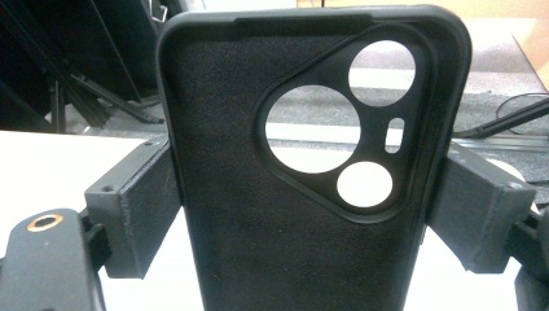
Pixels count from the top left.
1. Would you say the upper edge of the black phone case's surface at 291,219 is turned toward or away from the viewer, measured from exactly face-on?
Toward the viewer
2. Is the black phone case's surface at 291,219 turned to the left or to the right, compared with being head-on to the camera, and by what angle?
1° to the left
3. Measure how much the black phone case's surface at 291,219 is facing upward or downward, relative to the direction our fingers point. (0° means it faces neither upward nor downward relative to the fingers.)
2° downward
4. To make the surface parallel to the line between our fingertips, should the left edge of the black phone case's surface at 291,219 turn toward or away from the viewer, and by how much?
Turn it 4° toward the viewer
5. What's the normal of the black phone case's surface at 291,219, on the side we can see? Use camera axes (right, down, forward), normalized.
x=-0.07, y=0.35, z=-0.94
